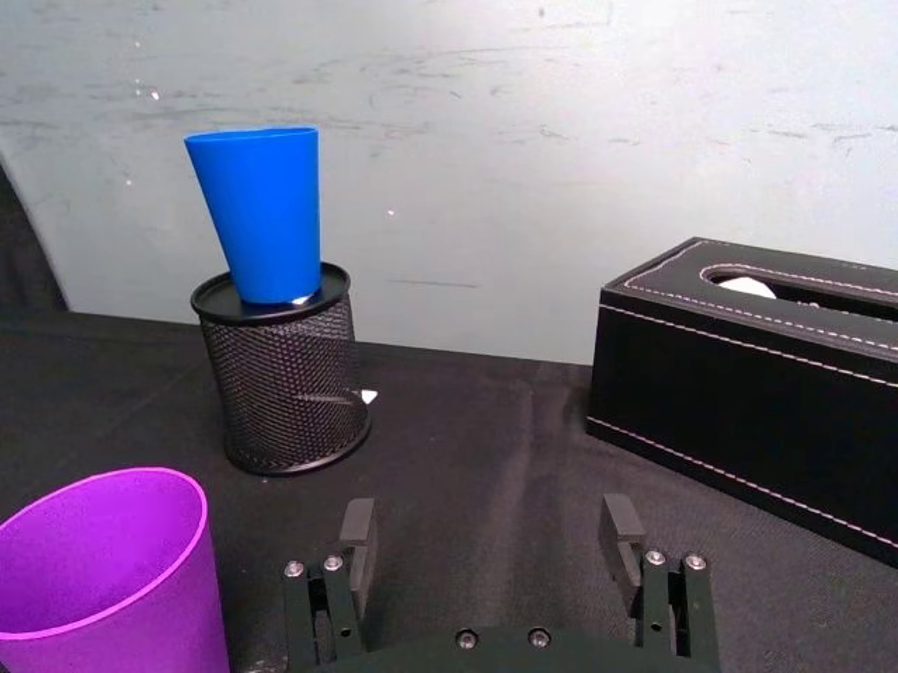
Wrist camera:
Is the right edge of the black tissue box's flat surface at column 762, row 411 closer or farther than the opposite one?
Closer.
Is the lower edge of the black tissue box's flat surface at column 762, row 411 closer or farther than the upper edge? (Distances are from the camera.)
Farther.
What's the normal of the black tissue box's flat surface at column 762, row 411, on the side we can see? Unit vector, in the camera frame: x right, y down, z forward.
(-0.67, 0.37, -0.64)
